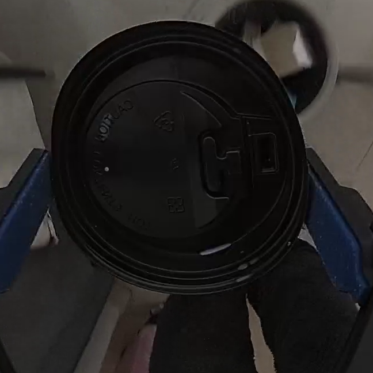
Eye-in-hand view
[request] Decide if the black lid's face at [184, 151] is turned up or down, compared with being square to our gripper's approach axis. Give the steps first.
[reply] Normal (right, down, forward): (-0.07, 0.13, -0.99)
Fingers: (-0.05, -0.59, 0.81)
Result: up
